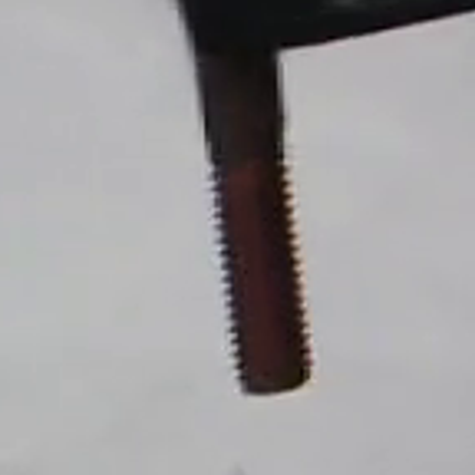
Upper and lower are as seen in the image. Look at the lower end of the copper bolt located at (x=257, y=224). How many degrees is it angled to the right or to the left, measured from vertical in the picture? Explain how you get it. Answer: Ends: lower (x=279, y=390); upper (x=234, y=51)
Result: to the right by 8°
